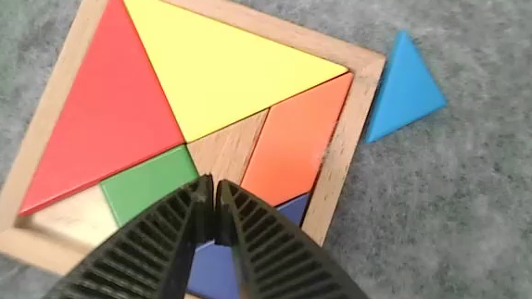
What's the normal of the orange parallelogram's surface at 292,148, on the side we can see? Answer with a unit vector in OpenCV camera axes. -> (0.03, -0.04, -1.00)
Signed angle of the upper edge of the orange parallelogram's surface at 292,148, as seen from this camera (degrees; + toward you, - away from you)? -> -3
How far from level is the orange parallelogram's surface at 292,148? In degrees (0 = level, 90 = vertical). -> 2 degrees.
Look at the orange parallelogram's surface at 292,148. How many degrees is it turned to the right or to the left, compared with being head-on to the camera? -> 5 degrees to the right.
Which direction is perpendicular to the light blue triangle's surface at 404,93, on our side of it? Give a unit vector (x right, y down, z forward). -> (0.07, -0.03, -1.00)
